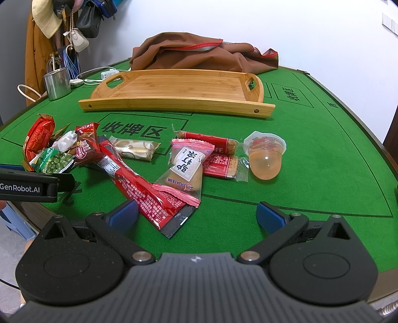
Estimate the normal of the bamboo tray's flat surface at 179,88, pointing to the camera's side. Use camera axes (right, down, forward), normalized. (0.02, -0.77, -0.63)
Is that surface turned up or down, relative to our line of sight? Up.
